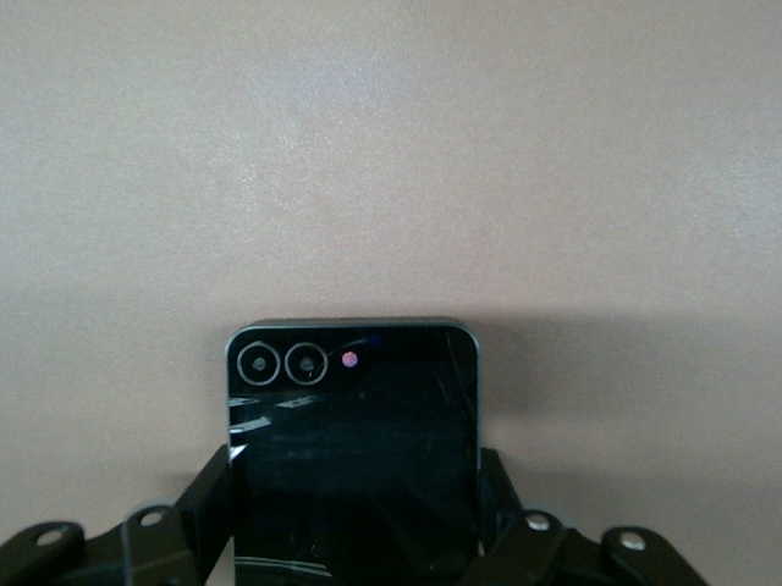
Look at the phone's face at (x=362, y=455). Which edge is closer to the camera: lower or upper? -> upper
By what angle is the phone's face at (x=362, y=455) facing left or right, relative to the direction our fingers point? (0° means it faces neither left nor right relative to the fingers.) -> 1 deg left
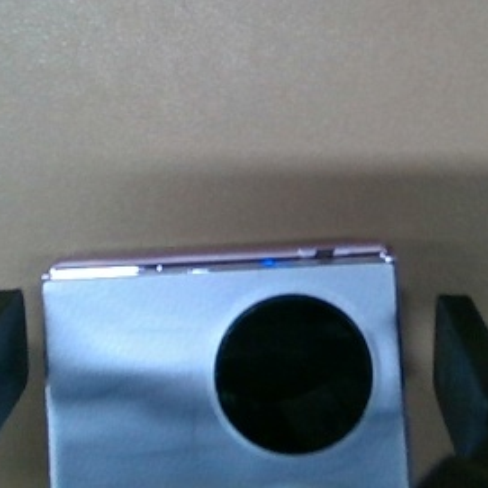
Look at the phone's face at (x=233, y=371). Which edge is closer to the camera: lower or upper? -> upper
